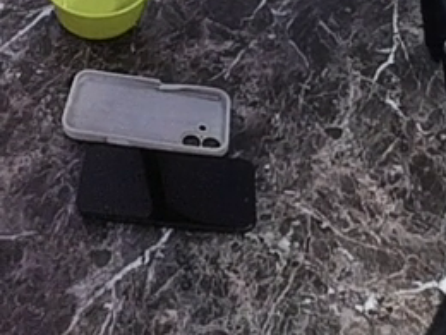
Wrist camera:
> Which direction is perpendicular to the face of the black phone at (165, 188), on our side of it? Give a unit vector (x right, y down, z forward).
(0.02, -0.60, -0.80)
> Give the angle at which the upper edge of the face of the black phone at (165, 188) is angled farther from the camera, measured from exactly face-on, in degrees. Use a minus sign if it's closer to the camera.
35
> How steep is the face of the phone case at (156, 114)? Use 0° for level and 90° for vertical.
2 deg.
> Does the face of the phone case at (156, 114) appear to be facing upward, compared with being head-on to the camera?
Yes.
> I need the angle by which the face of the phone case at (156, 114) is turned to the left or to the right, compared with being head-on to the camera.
0 deg.
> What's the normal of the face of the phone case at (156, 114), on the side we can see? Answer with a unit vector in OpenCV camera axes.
(0.05, -0.57, -0.82)
